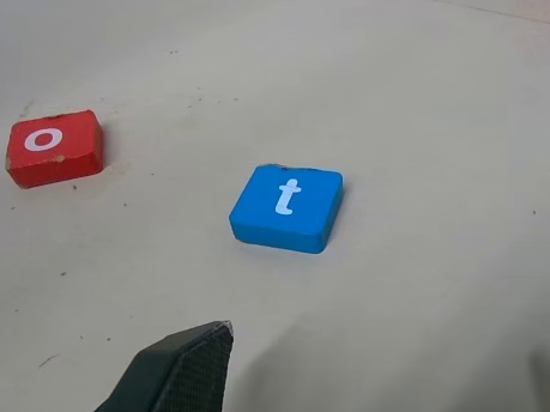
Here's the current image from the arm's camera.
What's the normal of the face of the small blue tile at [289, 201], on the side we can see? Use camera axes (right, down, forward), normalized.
x=-0.13, y=-0.69, z=-0.71
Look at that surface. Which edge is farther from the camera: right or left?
the left edge
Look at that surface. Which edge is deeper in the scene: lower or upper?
the upper edge
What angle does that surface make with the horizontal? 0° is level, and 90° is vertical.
4°
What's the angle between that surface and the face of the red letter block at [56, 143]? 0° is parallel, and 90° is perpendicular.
4°
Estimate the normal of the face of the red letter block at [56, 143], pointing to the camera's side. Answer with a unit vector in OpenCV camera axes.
x=-0.16, y=-0.73, z=-0.66
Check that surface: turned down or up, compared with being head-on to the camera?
up
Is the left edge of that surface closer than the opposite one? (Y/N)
N
